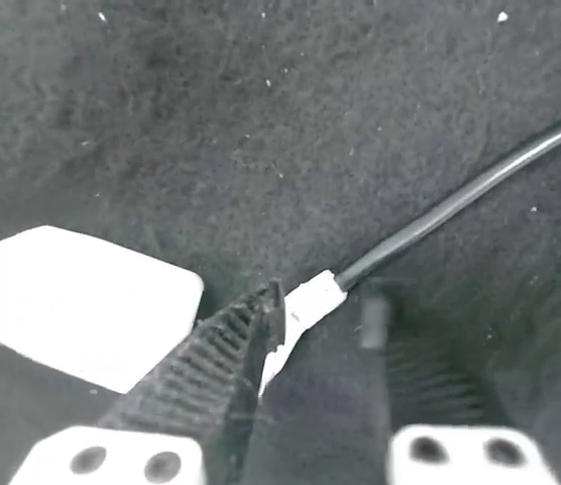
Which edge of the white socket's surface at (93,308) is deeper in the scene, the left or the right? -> left
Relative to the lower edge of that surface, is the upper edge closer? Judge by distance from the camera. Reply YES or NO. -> YES
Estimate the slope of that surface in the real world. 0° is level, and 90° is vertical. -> 4 degrees
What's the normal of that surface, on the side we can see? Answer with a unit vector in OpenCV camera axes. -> x=-0.13, y=0.28, z=-0.95
